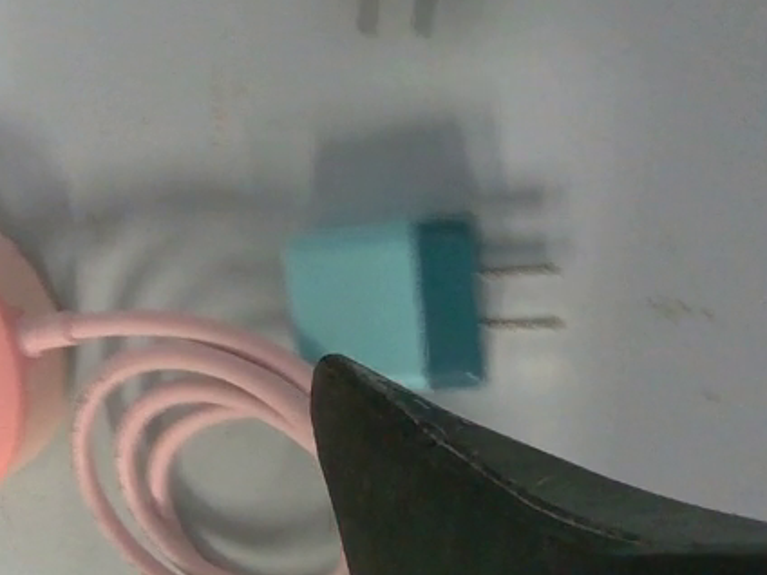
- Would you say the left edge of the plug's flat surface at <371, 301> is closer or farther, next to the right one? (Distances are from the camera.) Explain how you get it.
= Normal (right, down, forward): [-0.23, 0.17, -0.96]
Result: farther
